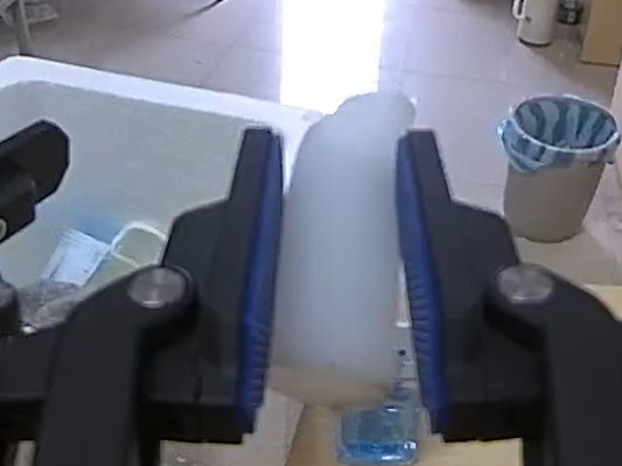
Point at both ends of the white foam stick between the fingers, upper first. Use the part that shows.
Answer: x=351, y=90 and x=330, y=406
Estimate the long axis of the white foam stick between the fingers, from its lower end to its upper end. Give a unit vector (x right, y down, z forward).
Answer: [0.08, -0.85, 0.51]
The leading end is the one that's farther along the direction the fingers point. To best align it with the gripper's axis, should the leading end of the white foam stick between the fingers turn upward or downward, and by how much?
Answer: Turn it downward by 23°
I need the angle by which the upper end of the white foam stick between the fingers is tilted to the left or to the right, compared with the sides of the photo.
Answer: To the right by 4°
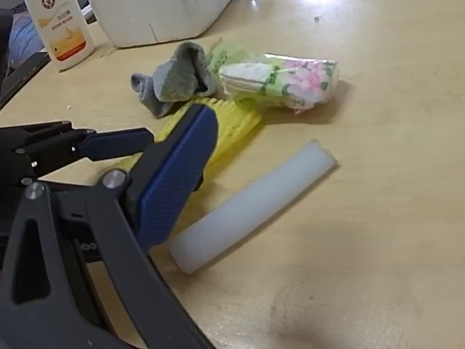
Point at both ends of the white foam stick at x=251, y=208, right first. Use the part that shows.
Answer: x=326, y=149 and x=173, y=260
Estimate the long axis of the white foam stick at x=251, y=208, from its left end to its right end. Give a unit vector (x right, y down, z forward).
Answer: [0.81, -0.59, 0.06]
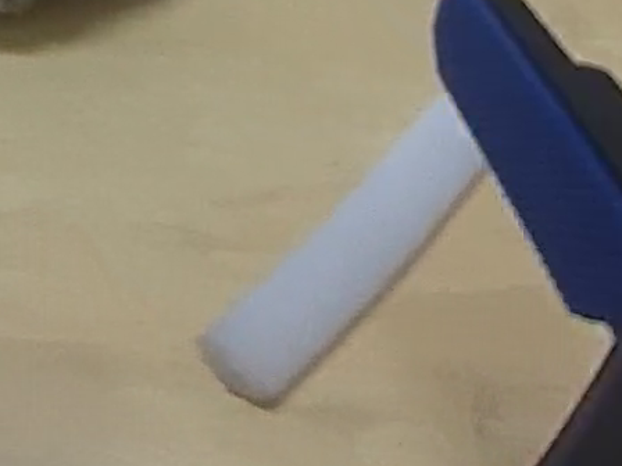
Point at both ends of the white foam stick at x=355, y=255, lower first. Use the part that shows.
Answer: x=225, y=386 and x=472, y=112
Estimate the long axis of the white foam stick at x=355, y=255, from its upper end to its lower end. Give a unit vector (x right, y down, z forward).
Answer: [-0.59, 0.64, -0.49]
